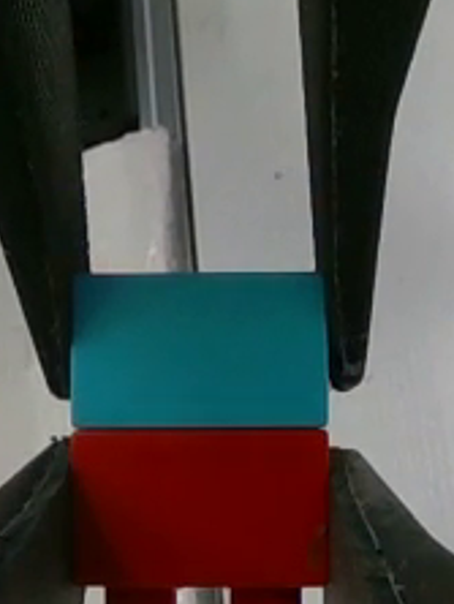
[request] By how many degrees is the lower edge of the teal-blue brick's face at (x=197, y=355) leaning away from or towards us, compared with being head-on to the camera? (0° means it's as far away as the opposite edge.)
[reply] 3 degrees towards
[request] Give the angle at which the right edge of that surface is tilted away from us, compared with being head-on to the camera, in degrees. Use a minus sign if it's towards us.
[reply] -3
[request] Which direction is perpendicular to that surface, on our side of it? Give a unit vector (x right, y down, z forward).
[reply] (-0.02, -0.11, -0.99)
